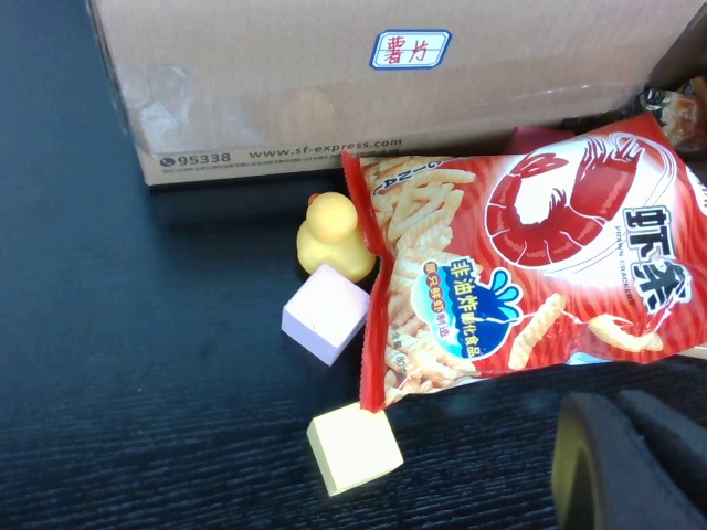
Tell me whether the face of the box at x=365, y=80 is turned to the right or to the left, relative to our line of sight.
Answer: right
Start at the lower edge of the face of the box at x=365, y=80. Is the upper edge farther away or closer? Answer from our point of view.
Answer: closer
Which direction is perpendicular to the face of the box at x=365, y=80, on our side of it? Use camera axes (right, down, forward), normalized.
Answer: [0.18, 0.91, -0.38]
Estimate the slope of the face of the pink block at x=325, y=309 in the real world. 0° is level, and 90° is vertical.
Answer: 2 deg
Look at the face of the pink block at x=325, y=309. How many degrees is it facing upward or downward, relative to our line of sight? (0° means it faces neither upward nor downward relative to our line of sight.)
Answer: 23 deg up
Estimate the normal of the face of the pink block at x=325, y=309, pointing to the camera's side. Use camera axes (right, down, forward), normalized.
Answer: [0.10, -0.45, -0.89]
